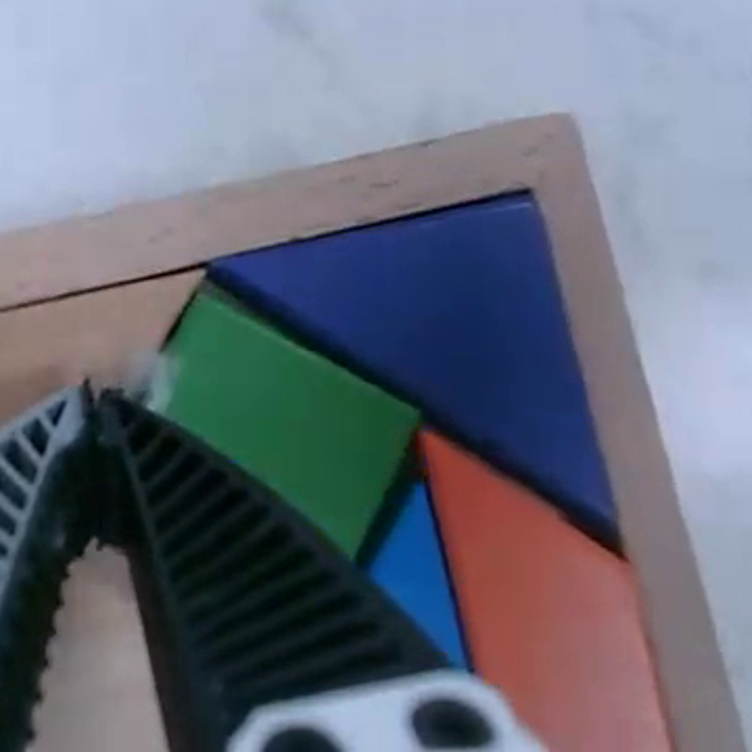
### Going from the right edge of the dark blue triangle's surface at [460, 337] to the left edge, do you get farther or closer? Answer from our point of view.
closer

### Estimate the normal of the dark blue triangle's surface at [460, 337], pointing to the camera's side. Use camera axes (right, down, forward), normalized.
[0.33, 0.02, -0.94]

